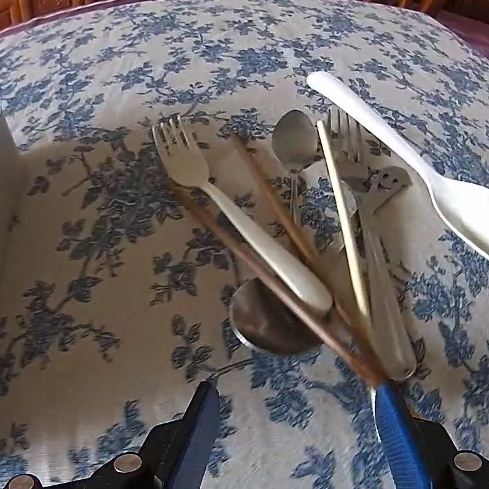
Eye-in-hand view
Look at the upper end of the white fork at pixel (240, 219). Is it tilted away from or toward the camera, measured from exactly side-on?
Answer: away
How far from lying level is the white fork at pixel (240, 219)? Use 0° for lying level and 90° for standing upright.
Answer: 5 degrees
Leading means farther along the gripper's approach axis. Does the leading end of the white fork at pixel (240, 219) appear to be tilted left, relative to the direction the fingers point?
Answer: yep
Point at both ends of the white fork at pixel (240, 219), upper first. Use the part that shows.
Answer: (150, 128) and (329, 310)
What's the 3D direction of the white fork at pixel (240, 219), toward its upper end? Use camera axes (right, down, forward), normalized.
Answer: x=-0.55, y=-0.59, z=0.58
